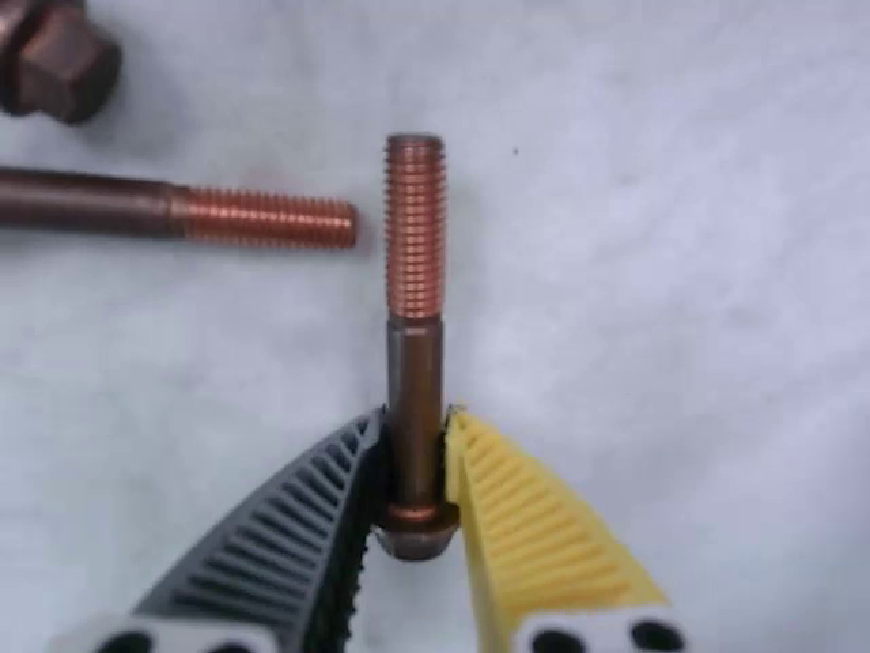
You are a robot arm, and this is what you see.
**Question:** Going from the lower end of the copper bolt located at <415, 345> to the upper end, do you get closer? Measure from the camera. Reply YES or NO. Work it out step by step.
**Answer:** Ends: upper <413, 135>; lower <417, 559>
Axis, lower to upper (right, down, forward): x=0.00, y=-0.93, z=-0.36
Result: YES

